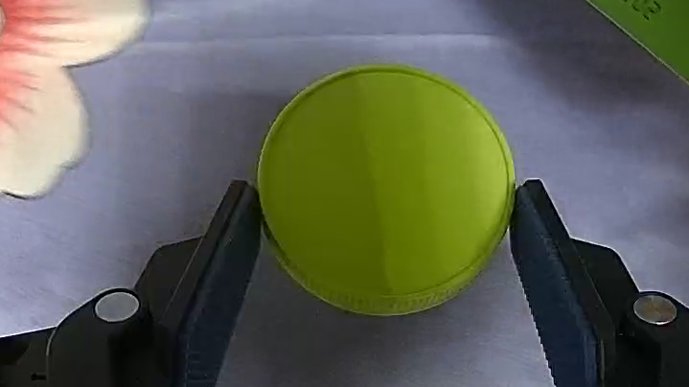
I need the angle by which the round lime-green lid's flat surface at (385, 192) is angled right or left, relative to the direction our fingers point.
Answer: right by 7 degrees
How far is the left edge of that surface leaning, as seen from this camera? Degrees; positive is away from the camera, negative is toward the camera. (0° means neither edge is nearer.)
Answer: -6
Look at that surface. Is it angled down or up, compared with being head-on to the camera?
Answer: up
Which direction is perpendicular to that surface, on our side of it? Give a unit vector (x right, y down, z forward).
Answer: x=0.04, y=-0.25, z=-0.97
